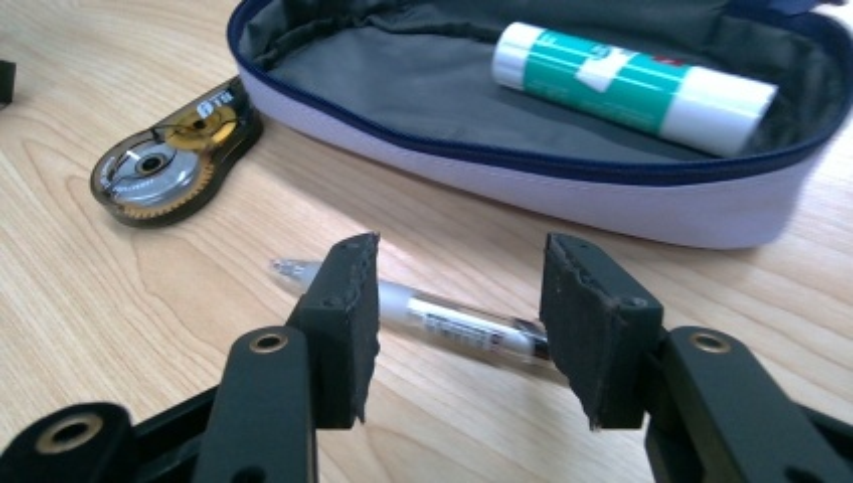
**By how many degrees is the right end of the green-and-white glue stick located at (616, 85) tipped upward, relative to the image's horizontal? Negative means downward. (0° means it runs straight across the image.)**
-18

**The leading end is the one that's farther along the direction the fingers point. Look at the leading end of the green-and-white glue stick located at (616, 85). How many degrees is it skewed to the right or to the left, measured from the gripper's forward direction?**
55 deg left

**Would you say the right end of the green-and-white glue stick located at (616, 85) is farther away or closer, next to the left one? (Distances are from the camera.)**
closer

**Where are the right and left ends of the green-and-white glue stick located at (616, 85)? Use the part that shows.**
(756, 130) and (495, 46)

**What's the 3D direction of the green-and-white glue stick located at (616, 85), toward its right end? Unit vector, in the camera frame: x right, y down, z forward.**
x=0.78, y=0.46, z=-0.42

